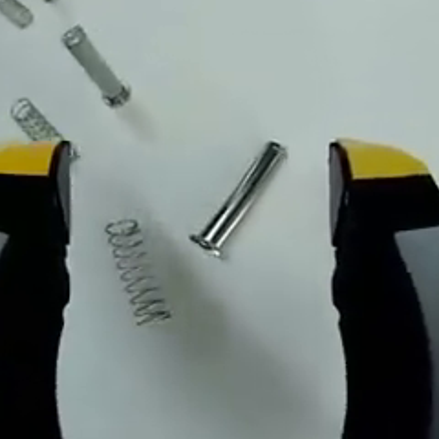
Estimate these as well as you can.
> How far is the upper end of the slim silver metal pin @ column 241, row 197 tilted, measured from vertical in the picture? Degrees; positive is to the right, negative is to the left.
35
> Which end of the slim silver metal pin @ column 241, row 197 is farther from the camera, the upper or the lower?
the upper end
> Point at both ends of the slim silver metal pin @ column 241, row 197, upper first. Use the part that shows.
column 277, row 143 and column 203, row 249
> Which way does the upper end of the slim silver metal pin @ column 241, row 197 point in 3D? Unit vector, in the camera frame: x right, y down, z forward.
(0.56, -0.82, 0.09)
